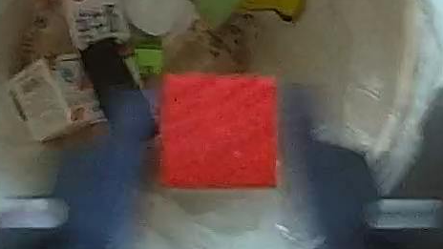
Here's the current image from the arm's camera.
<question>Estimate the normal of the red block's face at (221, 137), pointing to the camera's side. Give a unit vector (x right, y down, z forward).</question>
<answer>[0.10, 0.00, -1.00]</answer>
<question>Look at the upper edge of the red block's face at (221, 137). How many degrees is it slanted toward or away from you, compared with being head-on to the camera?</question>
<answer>toward me by 1 deg</answer>
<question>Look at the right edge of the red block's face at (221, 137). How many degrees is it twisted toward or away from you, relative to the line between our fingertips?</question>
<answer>away from me by 5 deg</answer>
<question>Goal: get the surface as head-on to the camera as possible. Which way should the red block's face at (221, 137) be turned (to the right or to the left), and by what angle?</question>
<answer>turn it to the left by 5 deg</answer>
